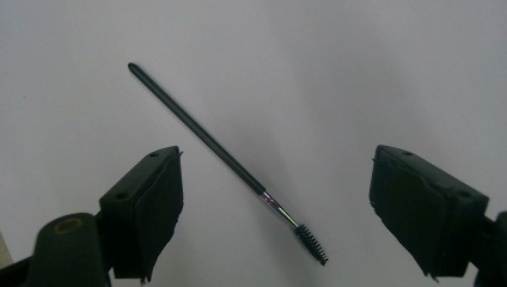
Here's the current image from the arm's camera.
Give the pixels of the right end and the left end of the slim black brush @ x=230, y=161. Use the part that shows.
x=329, y=258 and x=130, y=63
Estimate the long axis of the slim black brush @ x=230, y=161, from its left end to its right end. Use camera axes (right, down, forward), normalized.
(0.72, 0.70, -0.02)
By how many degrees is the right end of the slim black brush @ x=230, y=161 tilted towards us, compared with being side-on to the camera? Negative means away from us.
3
